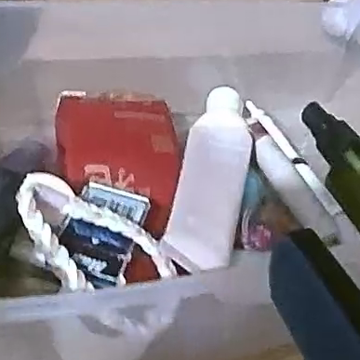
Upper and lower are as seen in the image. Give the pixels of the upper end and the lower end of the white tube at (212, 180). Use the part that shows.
(228, 87) and (194, 273)
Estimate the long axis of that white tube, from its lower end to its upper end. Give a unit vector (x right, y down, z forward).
[0.15, -0.54, 0.83]
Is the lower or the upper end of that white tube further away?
Upper.
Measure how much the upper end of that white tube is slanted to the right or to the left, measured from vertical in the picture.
Right by 10 deg.
